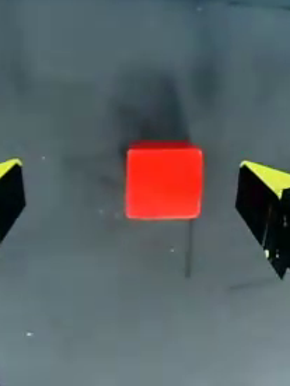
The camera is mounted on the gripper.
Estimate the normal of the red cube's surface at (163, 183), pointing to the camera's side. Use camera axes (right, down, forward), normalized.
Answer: x=0.00, y=0.31, z=-0.95
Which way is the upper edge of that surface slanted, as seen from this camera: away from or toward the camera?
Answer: toward
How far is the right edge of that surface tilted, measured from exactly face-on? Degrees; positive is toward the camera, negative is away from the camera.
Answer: -3
